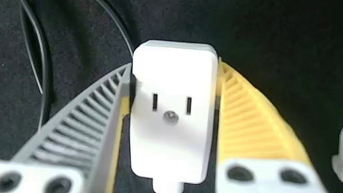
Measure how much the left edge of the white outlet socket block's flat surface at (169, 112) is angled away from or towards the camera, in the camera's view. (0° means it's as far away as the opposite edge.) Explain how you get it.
Normal (right, down, forward): x=-0.14, y=0.33, z=-0.93
Result: Away by 9 degrees
